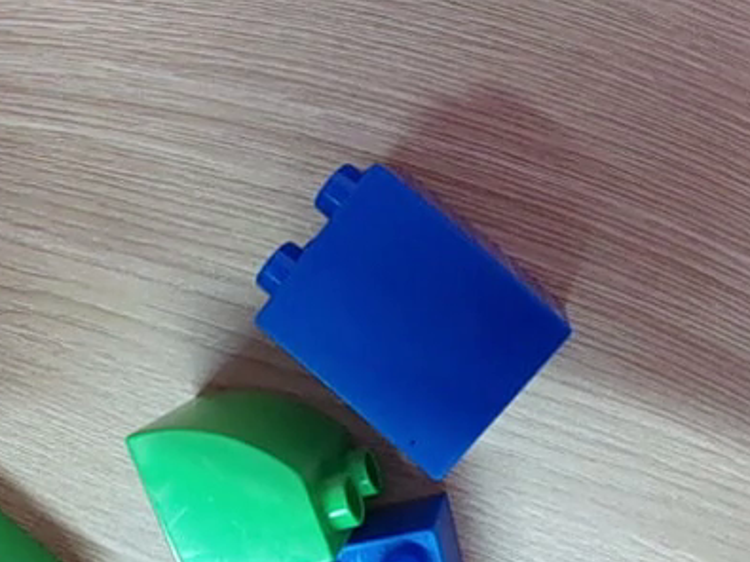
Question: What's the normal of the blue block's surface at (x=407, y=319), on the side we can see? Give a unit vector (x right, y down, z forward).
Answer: x=-0.19, y=0.08, z=-0.98

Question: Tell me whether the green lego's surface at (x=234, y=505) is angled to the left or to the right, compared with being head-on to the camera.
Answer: to the left

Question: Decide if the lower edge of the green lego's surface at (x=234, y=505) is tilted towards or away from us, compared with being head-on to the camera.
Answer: away from us

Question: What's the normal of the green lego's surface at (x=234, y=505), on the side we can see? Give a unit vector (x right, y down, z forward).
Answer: x=-0.19, y=0.07, z=-0.98

